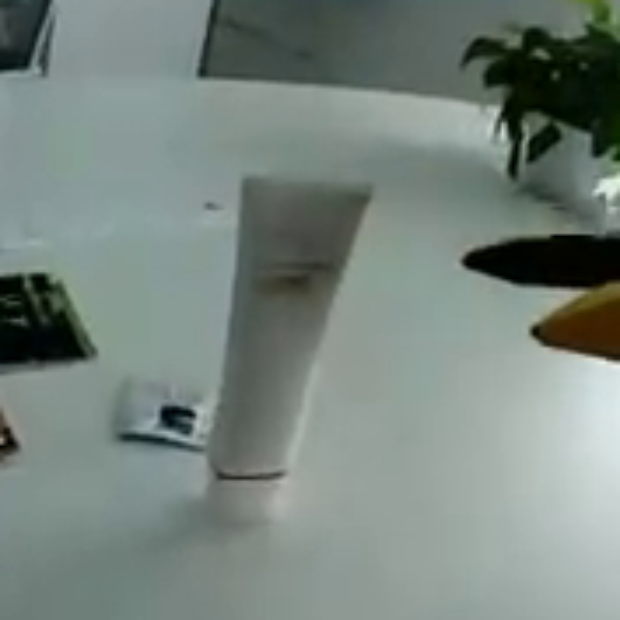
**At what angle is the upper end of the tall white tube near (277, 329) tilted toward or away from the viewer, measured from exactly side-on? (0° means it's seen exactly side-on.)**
Toward by 29 degrees.

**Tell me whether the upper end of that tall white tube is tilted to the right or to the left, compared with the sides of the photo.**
Right.

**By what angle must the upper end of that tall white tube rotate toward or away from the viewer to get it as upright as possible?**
Turn it toward the viewer by 2 degrees.

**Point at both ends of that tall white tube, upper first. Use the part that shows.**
(313, 172) and (241, 486)

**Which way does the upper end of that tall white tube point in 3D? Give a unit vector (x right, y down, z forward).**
x=0.22, y=-0.88, z=-0.43

